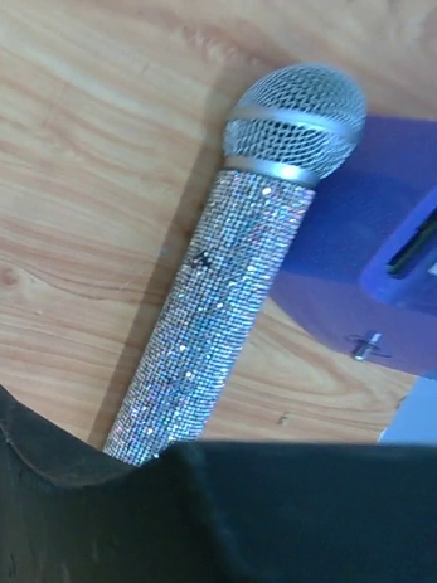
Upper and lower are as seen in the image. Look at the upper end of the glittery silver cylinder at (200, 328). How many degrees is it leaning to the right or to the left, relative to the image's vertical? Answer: right by 24 degrees
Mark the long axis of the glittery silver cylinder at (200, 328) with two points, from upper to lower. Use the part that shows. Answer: (266, 176) and (139, 468)
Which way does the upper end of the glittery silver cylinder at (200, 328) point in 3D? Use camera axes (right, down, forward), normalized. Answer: x=0.35, y=-0.94, z=-0.05
